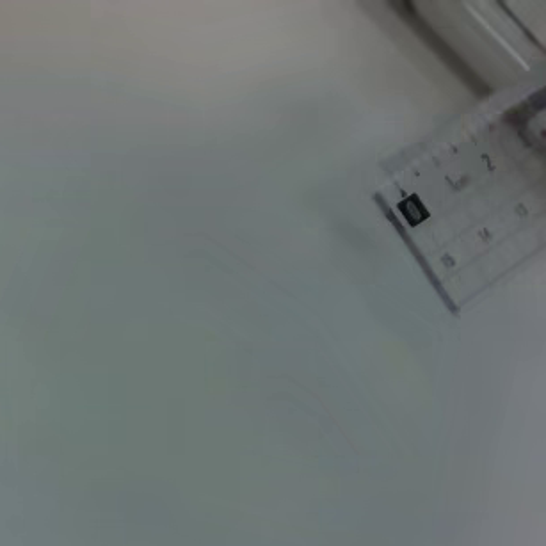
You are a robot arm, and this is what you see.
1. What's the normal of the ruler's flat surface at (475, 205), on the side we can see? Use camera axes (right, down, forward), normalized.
[0.53, -0.35, -0.78]
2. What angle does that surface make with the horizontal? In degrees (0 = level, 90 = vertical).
9°.
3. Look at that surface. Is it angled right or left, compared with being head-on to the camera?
Right.
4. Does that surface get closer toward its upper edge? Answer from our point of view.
Nope.
